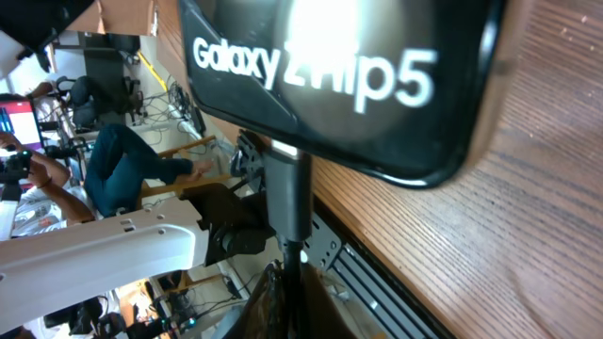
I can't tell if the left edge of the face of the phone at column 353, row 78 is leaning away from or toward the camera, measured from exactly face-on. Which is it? away
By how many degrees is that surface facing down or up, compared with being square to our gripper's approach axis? 4° up
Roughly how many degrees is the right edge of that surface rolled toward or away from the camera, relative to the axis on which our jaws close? 43° toward
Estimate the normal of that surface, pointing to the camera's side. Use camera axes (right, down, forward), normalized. x=-0.68, y=0.26, z=-0.69
